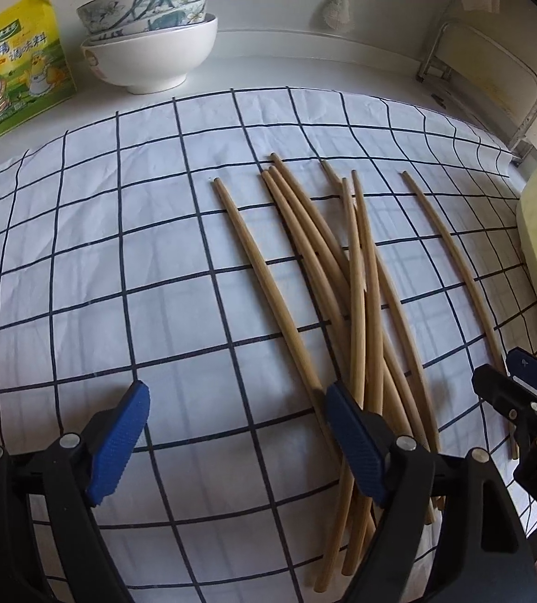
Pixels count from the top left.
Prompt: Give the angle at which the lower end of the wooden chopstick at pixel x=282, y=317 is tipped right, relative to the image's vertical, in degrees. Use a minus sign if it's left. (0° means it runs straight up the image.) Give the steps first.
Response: Ends: lower x=340, y=458; upper x=217, y=178
Result: 24

